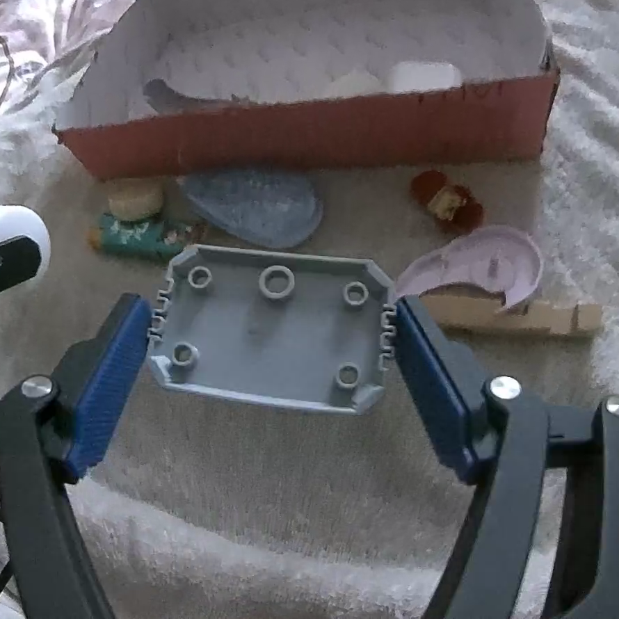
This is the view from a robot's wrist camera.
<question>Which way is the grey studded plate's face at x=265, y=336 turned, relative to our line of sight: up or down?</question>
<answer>Up</answer>
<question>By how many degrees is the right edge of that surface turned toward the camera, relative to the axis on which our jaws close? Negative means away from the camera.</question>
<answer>6</answer>
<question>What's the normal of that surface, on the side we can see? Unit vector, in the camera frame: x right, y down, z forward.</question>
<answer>x=-0.01, y=-0.26, z=-0.97</answer>
